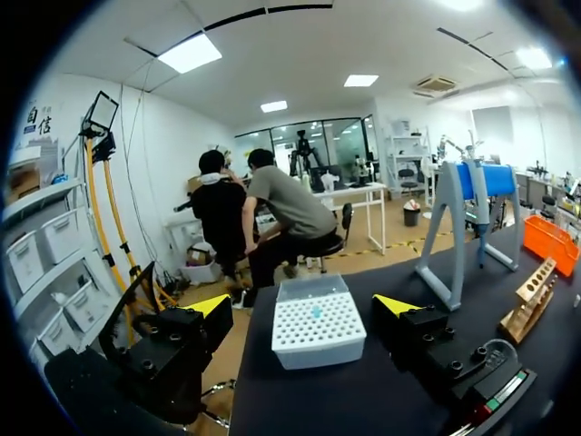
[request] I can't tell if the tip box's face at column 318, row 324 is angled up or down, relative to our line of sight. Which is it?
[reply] up
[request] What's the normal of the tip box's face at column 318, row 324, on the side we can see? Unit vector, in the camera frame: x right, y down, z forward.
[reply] (-0.15, -0.95, -0.28)
